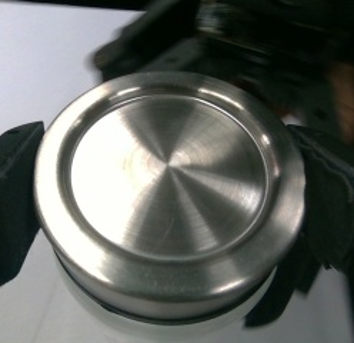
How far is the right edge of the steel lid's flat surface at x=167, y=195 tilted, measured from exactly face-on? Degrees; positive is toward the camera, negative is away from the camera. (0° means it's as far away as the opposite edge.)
-4
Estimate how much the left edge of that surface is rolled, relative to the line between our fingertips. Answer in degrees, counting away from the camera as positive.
0
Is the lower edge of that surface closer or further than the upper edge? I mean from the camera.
Closer
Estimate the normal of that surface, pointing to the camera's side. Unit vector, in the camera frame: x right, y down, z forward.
[0.09, -0.50, -0.86]
